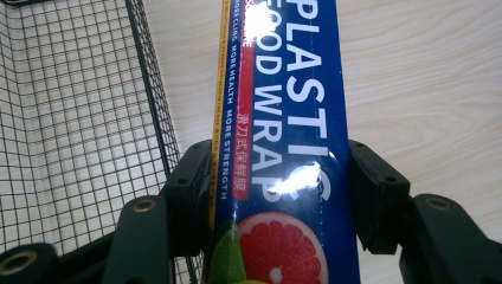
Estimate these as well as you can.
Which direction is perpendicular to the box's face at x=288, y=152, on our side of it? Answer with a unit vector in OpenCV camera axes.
x=0.11, y=-0.31, z=-0.94
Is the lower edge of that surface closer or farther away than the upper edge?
closer
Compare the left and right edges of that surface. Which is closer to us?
the left edge
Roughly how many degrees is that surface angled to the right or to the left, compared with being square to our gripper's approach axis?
7 deg to the right
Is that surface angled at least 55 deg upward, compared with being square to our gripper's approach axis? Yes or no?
no
